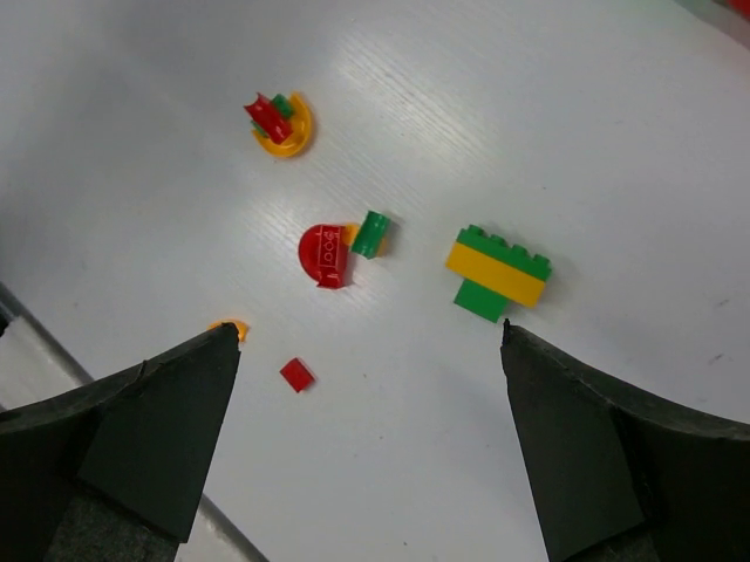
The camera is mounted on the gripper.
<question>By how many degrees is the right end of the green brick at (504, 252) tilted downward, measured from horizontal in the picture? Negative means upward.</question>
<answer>25</answer>
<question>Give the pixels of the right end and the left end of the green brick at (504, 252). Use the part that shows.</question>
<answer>(550, 274) and (460, 231)</answer>
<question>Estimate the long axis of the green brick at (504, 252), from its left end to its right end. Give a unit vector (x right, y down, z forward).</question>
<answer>(0.85, 0.45, -0.26)</answer>
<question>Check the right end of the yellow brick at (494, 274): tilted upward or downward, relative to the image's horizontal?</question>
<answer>Down</answer>
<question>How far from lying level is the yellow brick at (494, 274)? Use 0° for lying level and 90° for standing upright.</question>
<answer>0 degrees</answer>
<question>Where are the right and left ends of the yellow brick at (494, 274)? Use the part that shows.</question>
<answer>(539, 295) and (450, 253)</answer>
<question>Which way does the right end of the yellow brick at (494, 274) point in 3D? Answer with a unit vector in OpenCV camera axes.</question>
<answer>(0.87, 0.44, -0.22)</answer>
